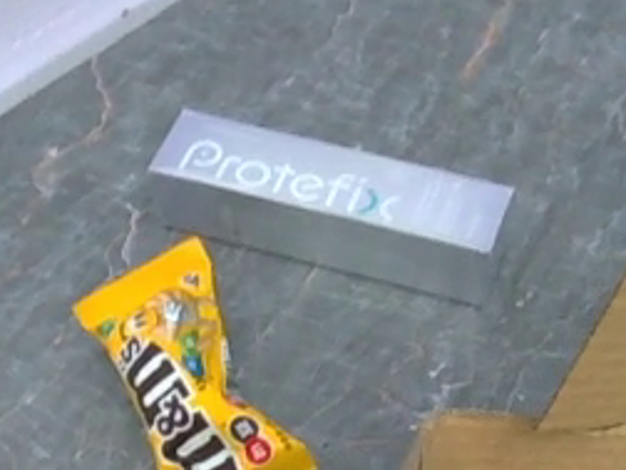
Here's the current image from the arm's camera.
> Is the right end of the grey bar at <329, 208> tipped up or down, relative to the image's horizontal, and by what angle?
14° down
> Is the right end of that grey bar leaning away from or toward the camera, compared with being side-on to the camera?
toward the camera
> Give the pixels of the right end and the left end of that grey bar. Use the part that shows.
<498, 251> and <150, 163>
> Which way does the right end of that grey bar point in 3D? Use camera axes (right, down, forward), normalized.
[0.93, 0.22, -0.29]
